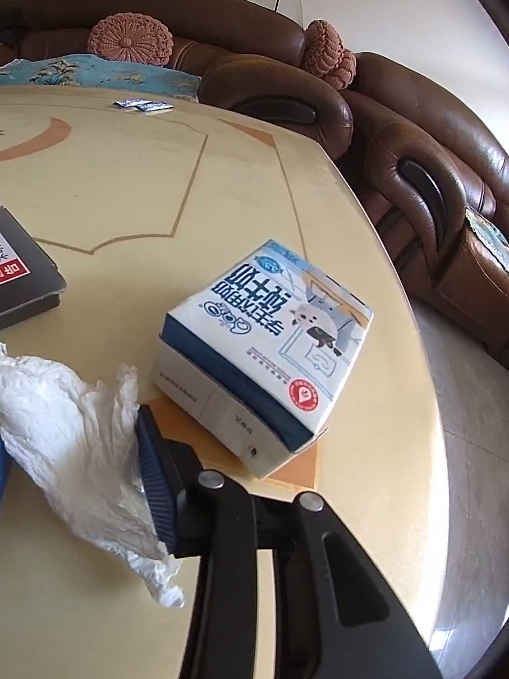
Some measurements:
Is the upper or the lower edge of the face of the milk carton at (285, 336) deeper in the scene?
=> upper
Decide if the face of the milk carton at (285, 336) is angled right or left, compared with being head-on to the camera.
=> right
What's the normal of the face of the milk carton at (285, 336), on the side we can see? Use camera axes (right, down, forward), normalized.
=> [0.36, -0.66, -0.66]
